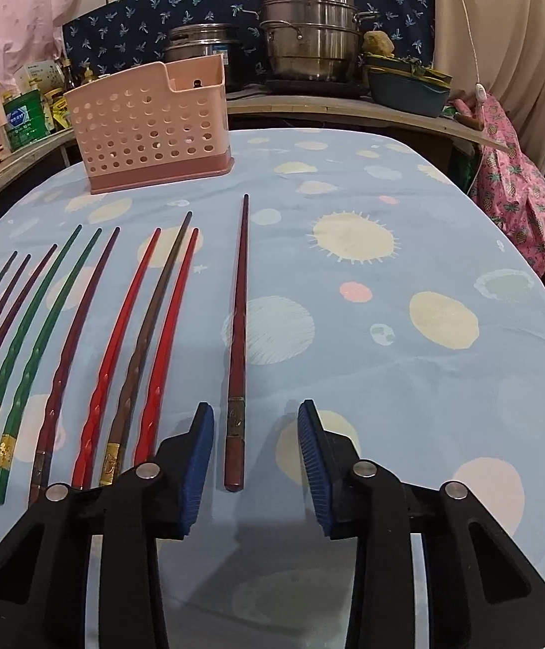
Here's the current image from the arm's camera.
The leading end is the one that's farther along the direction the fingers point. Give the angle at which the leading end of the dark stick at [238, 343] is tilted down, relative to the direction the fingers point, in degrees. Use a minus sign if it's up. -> -36
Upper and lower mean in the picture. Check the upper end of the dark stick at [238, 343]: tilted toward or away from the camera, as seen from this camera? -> away
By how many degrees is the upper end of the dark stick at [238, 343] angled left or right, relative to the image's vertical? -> 2° right
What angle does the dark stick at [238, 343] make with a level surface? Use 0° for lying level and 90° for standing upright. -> 0°
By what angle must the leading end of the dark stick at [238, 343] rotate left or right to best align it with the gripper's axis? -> 0°
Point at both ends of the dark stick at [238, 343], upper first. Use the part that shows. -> [246, 194] and [234, 491]
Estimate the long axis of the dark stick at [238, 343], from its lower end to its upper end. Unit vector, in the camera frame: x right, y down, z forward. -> x=-0.04, y=-0.75, z=0.66
